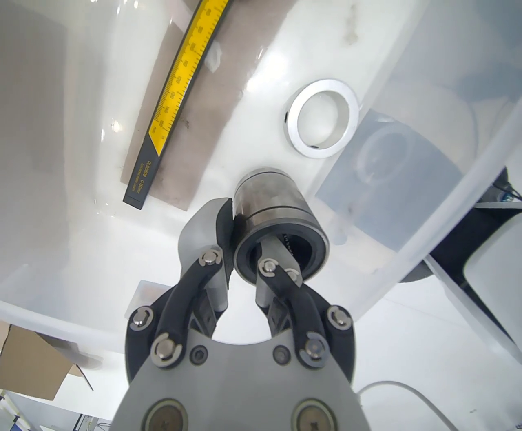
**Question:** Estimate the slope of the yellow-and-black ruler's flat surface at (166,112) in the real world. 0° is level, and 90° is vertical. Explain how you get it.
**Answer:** Normal (right, down, forward): [0.04, 0.45, -0.89]
Up: [0.09, 0.47, -0.88]
Result: 3°

